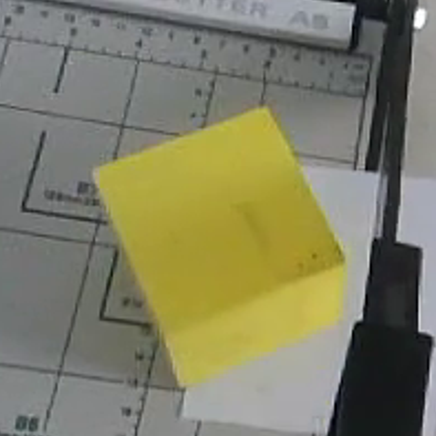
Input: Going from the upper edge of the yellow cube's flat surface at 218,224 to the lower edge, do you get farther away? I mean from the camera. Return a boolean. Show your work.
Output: Normal (right, down, forward): x=-0.04, y=-0.44, z=-0.90
Result: false
